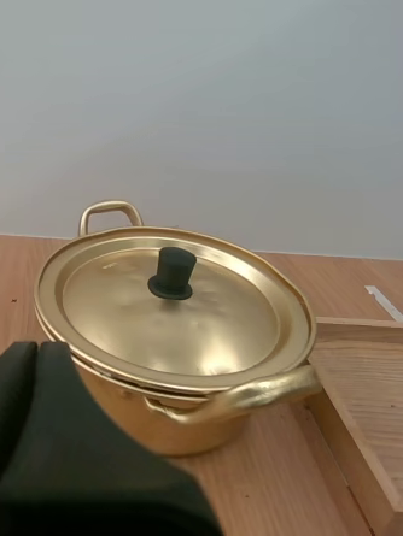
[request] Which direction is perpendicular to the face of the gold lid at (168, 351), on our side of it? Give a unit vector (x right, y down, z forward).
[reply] x=0.19, y=-0.85, z=-0.49
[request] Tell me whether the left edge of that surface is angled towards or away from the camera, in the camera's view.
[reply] towards the camera
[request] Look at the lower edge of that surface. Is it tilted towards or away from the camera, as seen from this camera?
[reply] towards the camera
